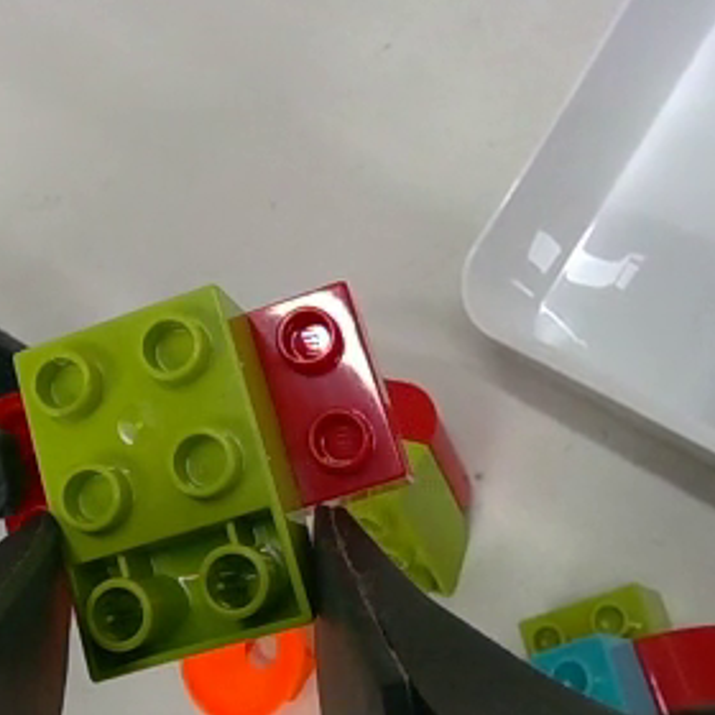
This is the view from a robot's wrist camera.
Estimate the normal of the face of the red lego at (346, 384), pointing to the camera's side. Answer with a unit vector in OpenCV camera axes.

(0.01, -0.20, -0.98)

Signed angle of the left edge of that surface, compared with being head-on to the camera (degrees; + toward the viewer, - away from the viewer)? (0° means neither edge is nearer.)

0

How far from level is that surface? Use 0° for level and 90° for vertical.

35°

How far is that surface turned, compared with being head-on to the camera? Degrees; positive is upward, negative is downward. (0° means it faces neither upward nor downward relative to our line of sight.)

10

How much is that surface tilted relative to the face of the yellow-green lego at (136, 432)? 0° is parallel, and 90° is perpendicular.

6°

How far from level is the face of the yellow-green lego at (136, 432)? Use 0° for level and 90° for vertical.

29°

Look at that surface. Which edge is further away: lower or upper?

the upper edge

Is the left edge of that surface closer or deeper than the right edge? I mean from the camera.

deeper

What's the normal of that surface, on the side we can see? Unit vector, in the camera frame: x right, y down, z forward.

(-0.08, -0.25, -0.97)

